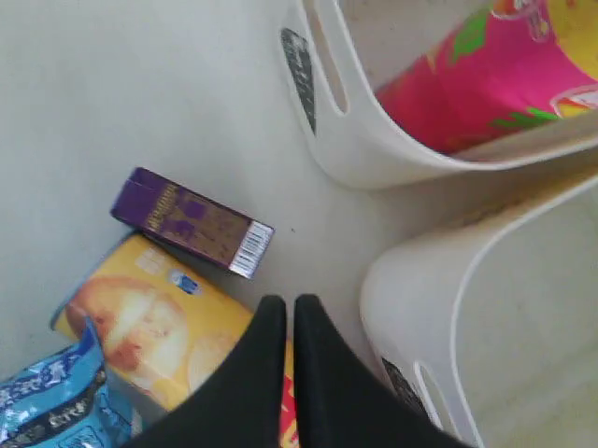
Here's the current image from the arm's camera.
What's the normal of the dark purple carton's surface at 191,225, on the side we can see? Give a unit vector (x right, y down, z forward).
x=0.18, y=-0.10, z=-0.98
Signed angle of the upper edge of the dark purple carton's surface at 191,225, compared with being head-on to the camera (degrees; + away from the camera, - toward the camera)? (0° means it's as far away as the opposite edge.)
6
